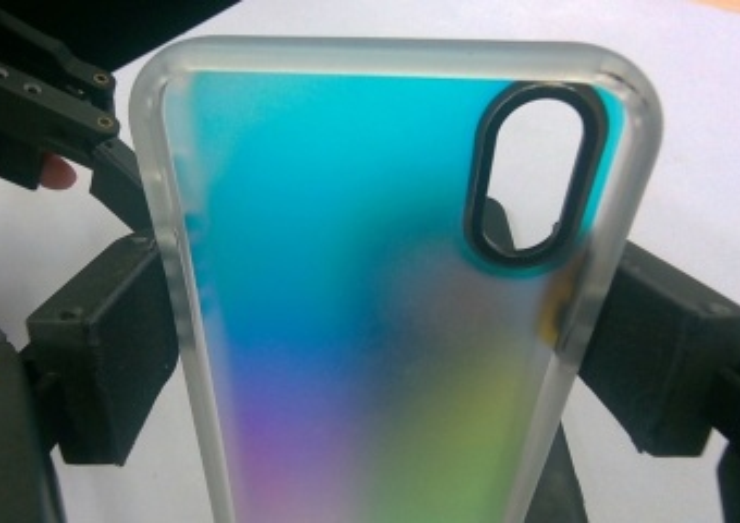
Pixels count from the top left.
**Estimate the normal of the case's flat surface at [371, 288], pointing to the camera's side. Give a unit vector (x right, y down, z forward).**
x=0.01, y=0.45, z=-0.89

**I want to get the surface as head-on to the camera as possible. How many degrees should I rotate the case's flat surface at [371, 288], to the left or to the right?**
turn it 1 degree left

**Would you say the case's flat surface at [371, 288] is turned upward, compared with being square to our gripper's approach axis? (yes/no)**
no

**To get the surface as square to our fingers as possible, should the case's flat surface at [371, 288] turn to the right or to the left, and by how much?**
turn it 4 degrees right

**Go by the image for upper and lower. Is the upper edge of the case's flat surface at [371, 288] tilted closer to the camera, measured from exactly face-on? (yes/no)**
yes

